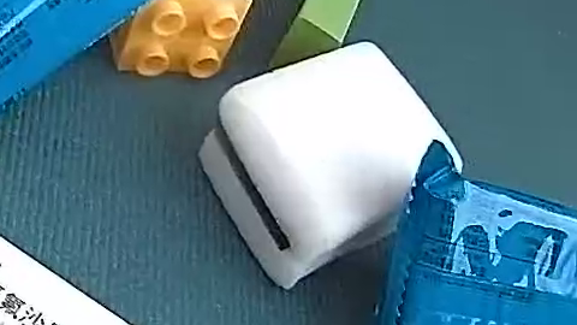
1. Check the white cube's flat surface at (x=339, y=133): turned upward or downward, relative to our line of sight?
up
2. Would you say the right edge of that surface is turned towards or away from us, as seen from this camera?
away
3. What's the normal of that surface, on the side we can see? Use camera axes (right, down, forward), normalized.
[0.44, -0.51, -0.74]
